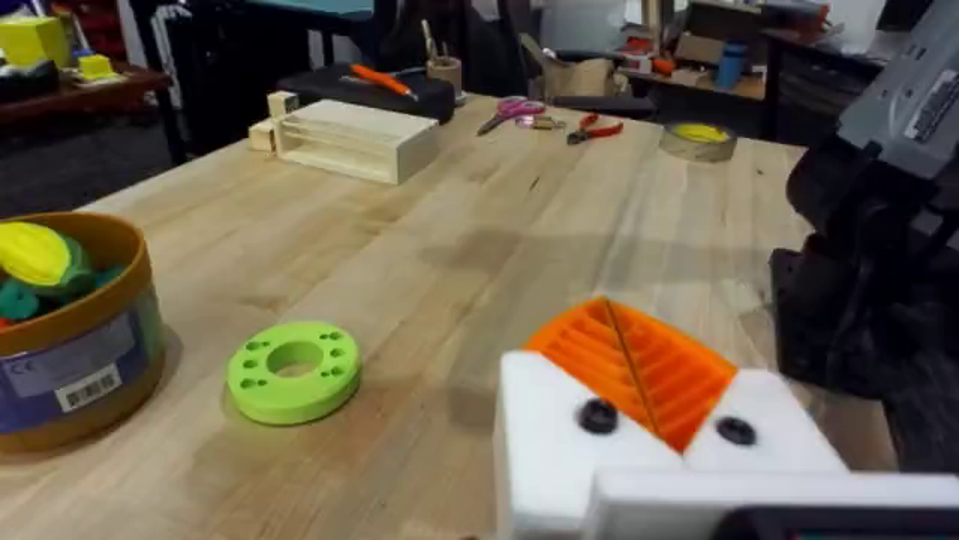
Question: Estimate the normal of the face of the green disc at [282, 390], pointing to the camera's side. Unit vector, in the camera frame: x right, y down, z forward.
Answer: x=0.05, y=-0.84, z=-0.54

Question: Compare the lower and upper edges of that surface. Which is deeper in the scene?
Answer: the upper edge

